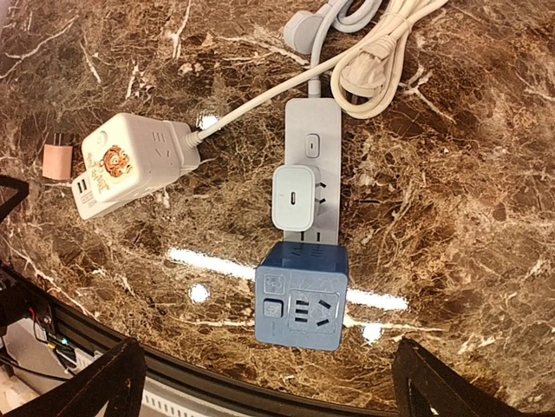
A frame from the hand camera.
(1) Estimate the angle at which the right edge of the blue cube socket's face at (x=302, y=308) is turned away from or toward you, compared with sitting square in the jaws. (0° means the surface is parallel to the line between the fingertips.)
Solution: 12 degrees toward
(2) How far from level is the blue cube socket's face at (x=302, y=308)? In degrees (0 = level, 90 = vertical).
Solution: 1 degree
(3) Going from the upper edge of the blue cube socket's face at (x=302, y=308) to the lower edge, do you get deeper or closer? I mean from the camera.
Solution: deeper
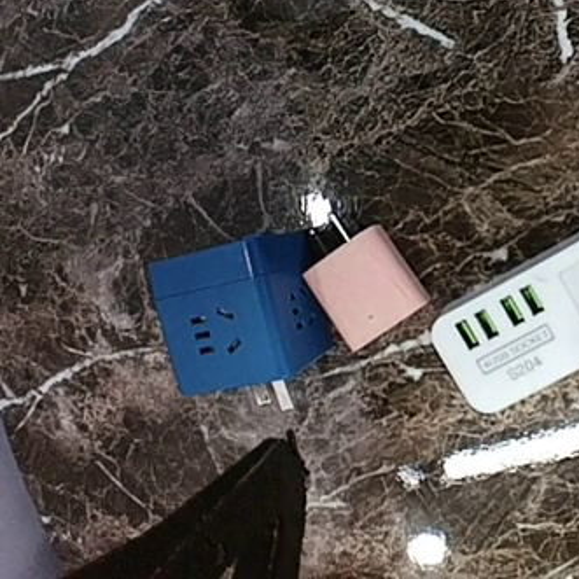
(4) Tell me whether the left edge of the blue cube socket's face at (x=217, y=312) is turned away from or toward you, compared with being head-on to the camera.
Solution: away
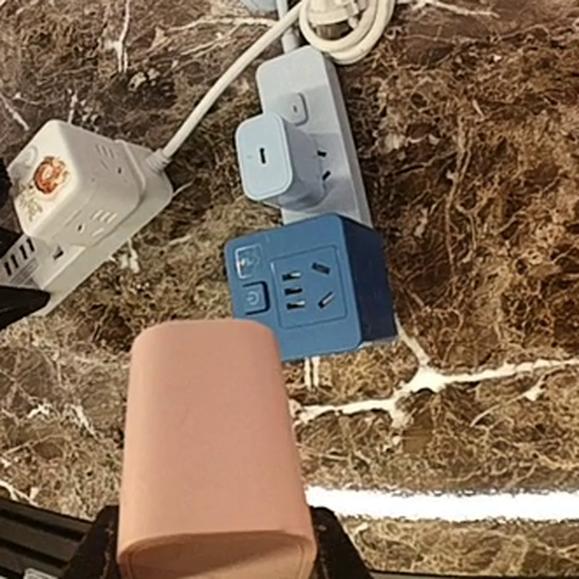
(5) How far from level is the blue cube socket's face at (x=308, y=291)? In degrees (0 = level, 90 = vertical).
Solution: 0 degrees
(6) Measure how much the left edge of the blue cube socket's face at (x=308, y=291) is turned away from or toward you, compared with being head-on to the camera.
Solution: 23 degrees away
